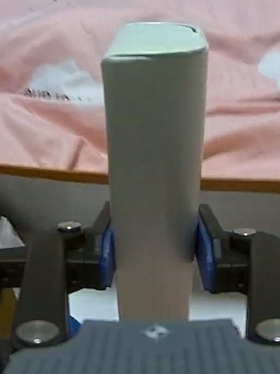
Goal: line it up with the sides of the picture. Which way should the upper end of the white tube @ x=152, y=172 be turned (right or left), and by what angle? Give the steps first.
Ends: upper x=152, y=22; lower x=152, y=320
Result: 0 degrees
